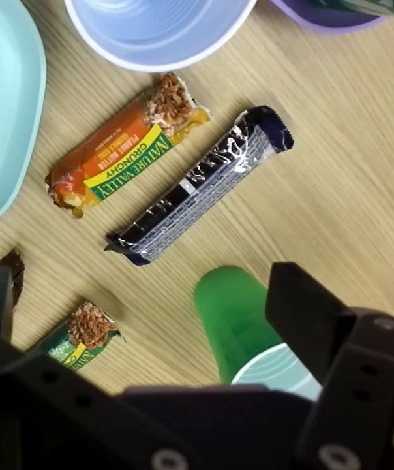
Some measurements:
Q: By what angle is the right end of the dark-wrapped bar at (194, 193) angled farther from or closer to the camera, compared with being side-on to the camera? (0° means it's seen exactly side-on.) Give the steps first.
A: Ends: right (279, 114); left (118, 264)
Axis, left to right (right, down, forward): x=0.73, y=-0.68, z=-0.09
Result: closer to the camera by 2 degrees
